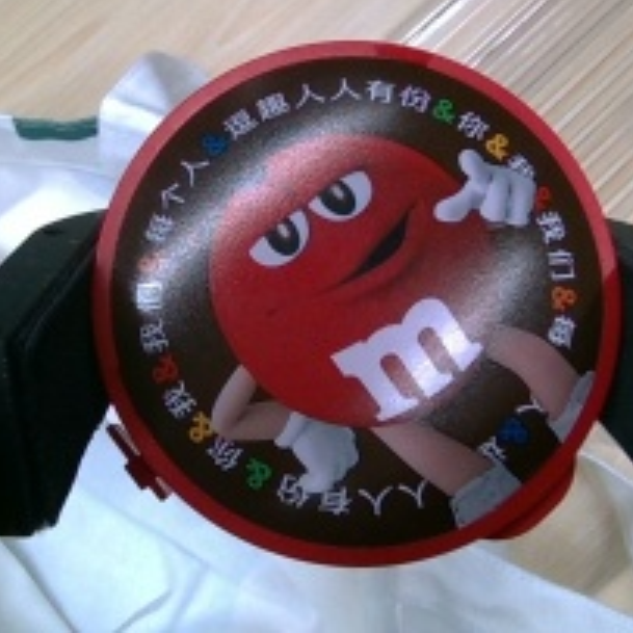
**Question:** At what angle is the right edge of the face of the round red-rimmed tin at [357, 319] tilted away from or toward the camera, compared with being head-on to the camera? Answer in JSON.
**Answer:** {"direction": "away", "degrees": 3}

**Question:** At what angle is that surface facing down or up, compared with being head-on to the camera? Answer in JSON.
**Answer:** {"direction": "down", "degrees": 3}

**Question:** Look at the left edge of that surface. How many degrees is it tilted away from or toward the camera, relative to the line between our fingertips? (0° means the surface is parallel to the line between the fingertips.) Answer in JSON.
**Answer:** {"direction": "away", "degrees": 2}

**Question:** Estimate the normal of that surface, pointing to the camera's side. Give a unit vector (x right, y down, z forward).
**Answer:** x=0.00, y=0.05, z=-1.00

